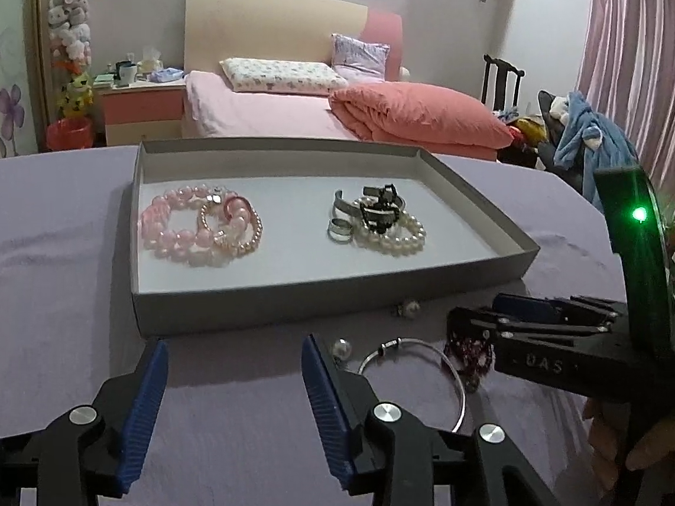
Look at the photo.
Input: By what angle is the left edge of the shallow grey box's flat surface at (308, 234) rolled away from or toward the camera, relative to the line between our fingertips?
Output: 3° toward the camera
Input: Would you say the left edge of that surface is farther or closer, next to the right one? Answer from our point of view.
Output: closer
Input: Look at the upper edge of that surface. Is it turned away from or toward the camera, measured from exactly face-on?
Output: away from the camera
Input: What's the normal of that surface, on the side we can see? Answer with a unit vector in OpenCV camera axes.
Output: x=0.25, y=-0.77, z=-0.59
